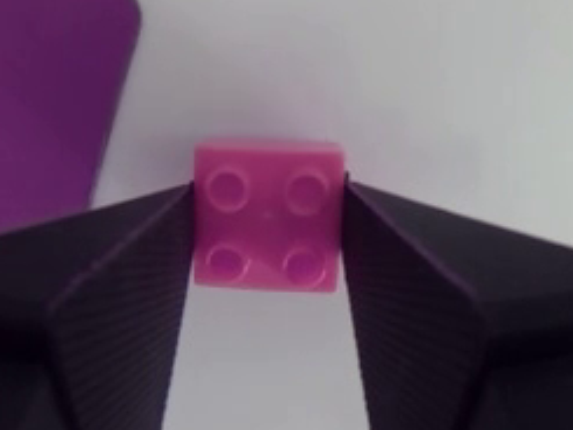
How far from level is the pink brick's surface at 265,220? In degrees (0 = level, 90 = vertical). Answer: 2°
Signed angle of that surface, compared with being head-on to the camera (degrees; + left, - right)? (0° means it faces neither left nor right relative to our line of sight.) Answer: 3
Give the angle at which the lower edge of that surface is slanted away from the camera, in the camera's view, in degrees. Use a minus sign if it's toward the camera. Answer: 16
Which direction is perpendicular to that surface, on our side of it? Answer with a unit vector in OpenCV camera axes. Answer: x=-0.01, y=0.27, z=-0.96
